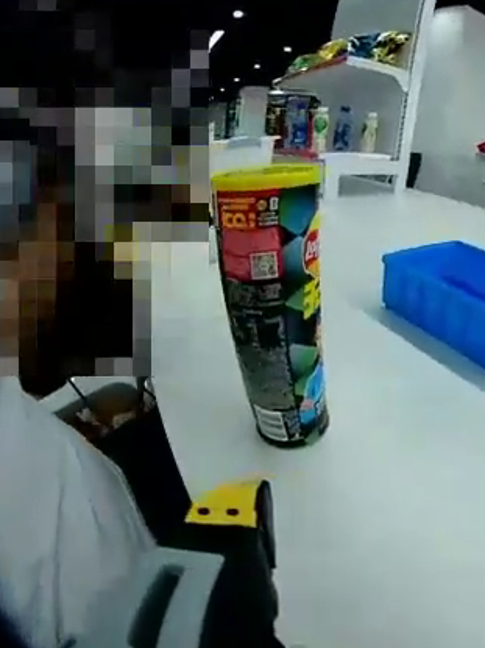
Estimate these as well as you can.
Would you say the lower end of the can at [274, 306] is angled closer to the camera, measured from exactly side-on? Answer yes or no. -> no
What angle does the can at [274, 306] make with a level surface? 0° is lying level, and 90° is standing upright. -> 85°
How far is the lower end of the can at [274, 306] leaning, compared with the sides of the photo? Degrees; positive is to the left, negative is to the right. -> -8
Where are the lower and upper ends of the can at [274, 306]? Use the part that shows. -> [303, 445] and [263, 165]
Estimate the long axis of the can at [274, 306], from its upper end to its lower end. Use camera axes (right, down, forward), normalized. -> [0.20, 0.88, 0.44]
